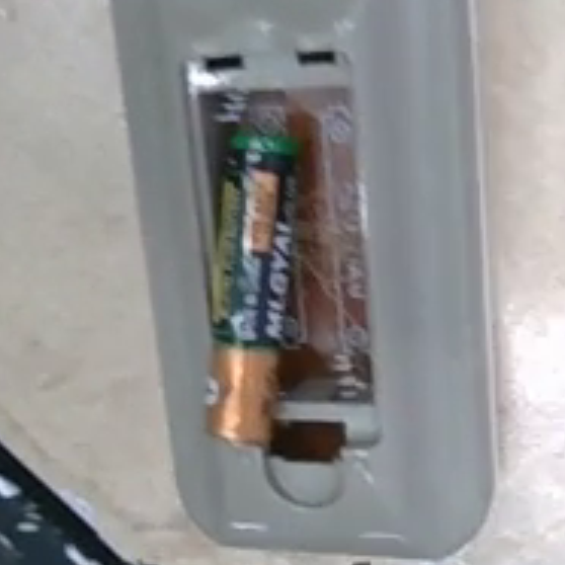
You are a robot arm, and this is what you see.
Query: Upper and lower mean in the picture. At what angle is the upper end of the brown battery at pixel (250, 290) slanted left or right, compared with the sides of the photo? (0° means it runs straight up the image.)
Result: Right by 3 deg.
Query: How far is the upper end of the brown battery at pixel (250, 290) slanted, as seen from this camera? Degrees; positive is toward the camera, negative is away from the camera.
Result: 4
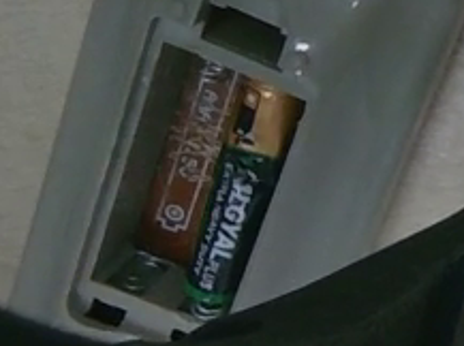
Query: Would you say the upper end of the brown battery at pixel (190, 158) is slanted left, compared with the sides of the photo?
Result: No.
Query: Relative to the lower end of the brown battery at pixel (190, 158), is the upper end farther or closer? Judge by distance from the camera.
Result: Closer.
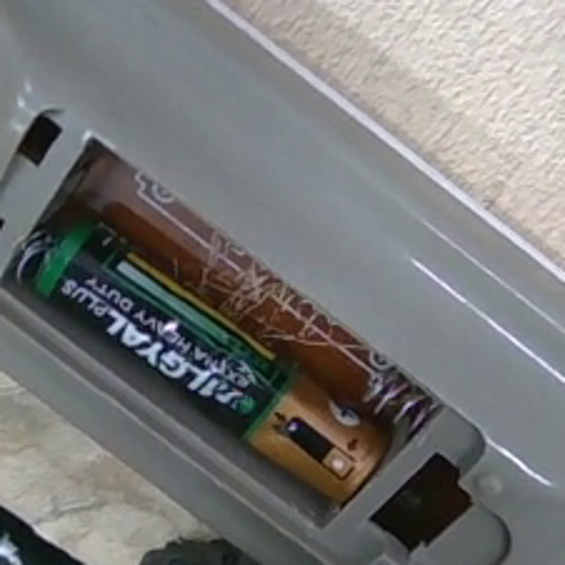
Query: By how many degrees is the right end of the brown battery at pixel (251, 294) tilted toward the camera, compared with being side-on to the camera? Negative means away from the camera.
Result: -1
